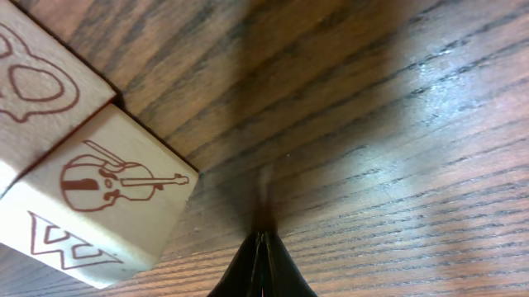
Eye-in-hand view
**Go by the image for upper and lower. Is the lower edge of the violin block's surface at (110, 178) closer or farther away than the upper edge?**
closer

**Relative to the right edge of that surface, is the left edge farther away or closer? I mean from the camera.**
closer

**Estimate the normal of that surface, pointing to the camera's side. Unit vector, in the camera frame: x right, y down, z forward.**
[0.76, -0.35, -0.54]

